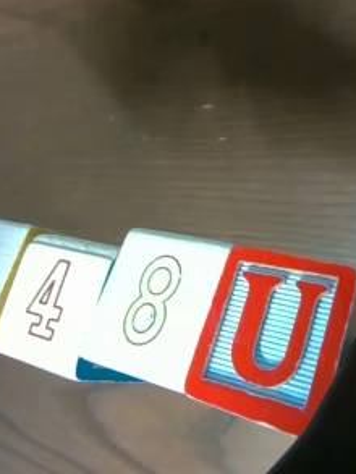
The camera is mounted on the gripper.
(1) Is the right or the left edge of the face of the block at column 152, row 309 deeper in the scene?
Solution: the left edge
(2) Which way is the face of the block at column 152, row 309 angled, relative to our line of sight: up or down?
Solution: up
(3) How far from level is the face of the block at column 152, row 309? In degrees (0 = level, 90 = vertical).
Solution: 23 degrees
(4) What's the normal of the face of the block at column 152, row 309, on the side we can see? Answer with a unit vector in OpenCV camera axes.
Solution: (-0.65, -0.27, -0.71)
